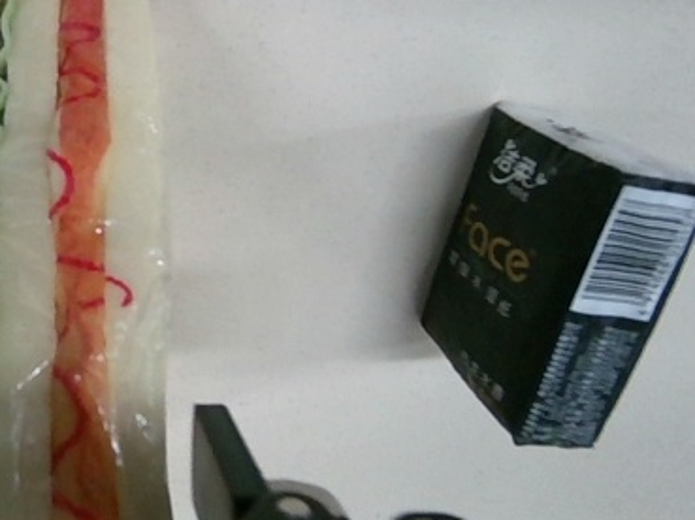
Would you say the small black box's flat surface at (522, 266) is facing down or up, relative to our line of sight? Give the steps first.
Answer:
Normal (right, down, forward): x=-0.91, y=-0.10, z=-0.40
Result: Up.
